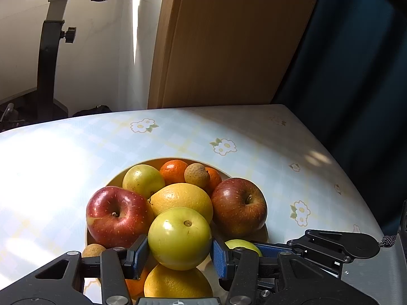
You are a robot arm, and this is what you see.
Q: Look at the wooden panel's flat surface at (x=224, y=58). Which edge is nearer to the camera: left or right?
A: The left edge
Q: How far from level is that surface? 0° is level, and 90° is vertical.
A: 90 degrees
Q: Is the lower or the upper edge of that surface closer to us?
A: The upper edge
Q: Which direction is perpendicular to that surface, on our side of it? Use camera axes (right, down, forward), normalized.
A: [0.41, 0.70, -0.58]
